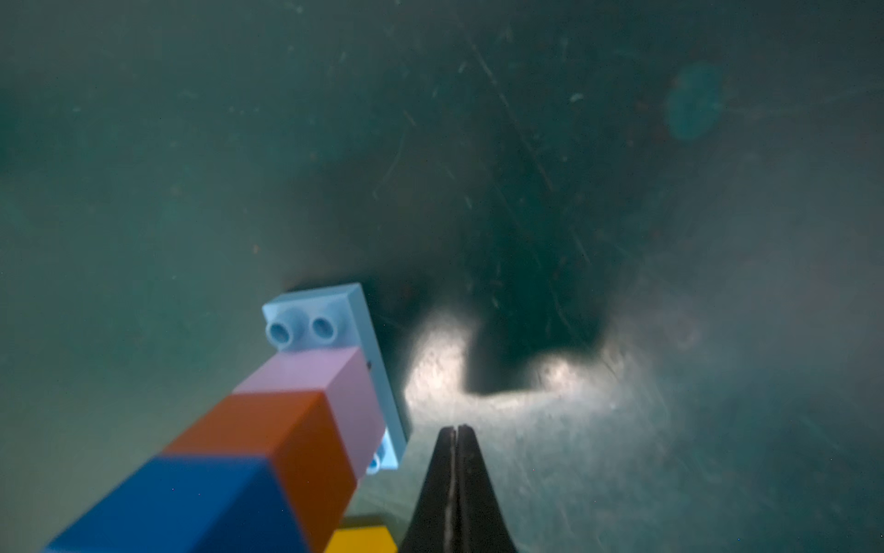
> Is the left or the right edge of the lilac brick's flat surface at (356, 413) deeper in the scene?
the right edge
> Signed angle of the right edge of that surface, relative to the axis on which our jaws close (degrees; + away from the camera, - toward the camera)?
72
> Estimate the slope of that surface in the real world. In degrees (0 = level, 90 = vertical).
88 deg
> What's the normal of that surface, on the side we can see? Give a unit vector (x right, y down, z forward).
(0.95, -0.19, -0.25)
